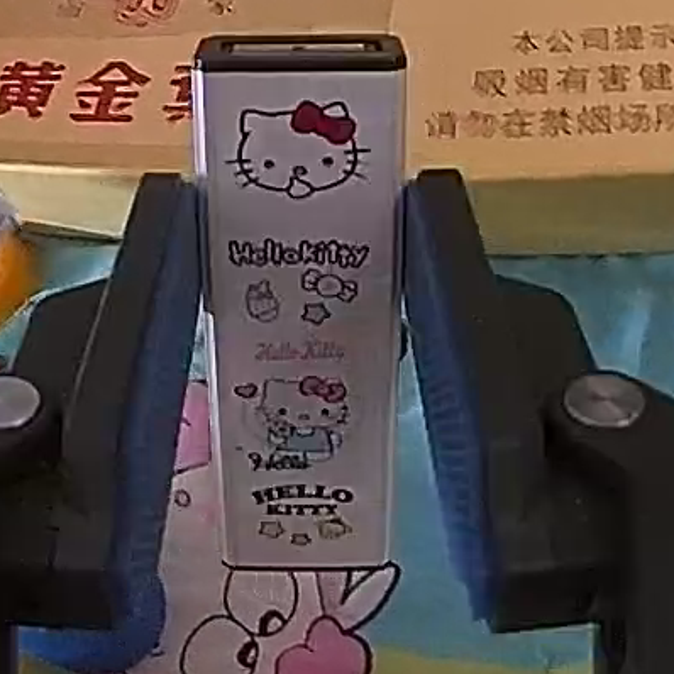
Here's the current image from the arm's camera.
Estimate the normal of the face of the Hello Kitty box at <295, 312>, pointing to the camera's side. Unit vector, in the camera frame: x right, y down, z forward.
(-0.02, 0.37, -0.93)
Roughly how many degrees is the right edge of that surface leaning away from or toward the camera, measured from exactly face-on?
Toward by 4 degrees.
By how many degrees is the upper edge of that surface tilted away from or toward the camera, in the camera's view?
Toward by 20 degrees.
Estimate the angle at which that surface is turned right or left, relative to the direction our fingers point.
Left by 3 degrees.
